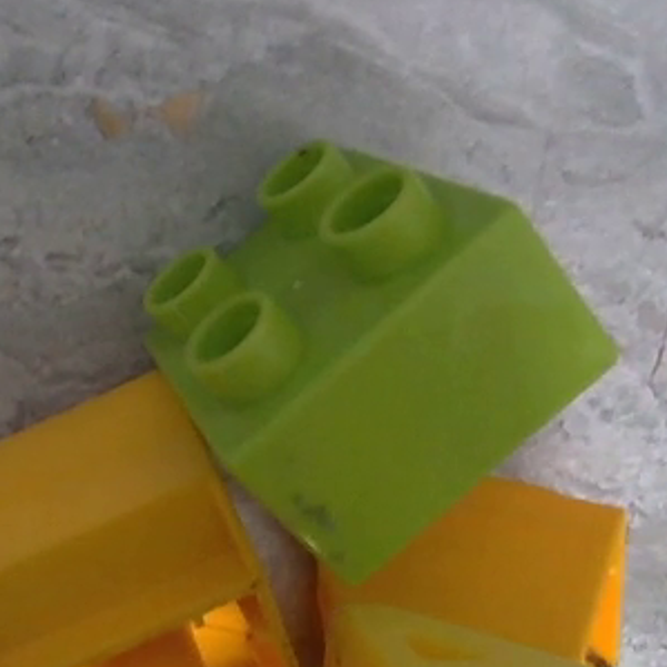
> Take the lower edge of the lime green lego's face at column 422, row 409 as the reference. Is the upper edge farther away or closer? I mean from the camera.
Closer.
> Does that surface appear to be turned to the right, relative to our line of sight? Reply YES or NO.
YES
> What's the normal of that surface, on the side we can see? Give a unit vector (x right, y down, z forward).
[0.40, 0.33, -0.86]
